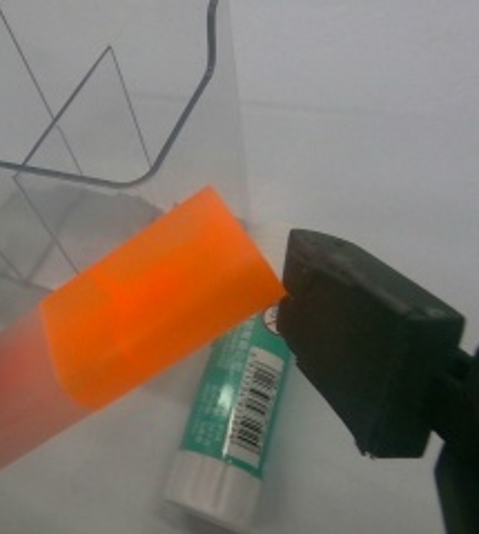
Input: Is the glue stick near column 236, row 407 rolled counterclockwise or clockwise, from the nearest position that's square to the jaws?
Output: CW
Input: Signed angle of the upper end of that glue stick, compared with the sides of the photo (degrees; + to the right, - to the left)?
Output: 19
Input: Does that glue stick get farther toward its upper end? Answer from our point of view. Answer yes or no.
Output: yes
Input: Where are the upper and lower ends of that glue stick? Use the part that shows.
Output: column 270, row 306 and column 199, row 515
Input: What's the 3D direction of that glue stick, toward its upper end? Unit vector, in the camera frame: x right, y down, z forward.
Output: (0.30, -0.82, 0.49)
